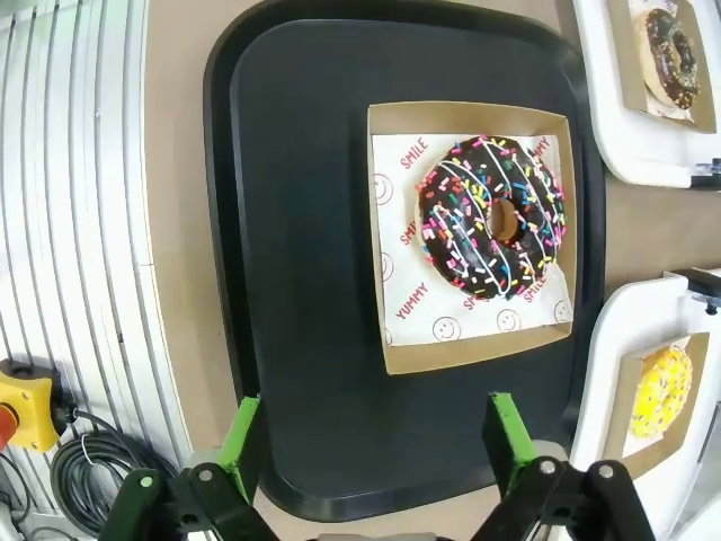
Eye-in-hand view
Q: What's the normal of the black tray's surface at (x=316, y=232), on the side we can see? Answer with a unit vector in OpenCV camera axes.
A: (0.21, 0.15, -0.97)
